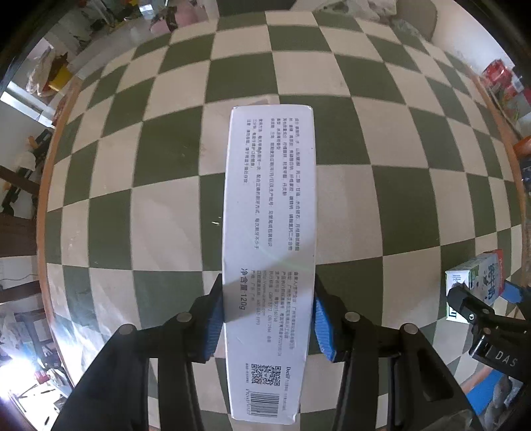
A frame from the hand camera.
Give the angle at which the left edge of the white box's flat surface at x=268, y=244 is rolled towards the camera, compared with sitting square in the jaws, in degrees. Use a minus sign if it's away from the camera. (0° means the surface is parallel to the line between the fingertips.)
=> -6
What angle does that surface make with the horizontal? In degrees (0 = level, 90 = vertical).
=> 4°
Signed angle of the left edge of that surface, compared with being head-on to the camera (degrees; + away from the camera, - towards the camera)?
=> 5
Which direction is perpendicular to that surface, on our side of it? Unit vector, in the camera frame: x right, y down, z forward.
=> (-0.10, -0.09, -0.99)
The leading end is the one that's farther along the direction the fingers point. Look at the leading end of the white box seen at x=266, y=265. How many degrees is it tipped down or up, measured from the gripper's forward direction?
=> 72° up
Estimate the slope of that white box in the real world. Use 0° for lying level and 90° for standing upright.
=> 3°
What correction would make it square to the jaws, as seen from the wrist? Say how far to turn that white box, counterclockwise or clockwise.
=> turn it 1° counterclockwise
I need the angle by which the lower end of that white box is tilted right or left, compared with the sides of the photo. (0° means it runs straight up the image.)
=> 1° left
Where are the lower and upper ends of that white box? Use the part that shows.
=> x=263, y=424 and x=270, y=103
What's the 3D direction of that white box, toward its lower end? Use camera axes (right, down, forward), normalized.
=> (-0.02, 1.00, -0.09)
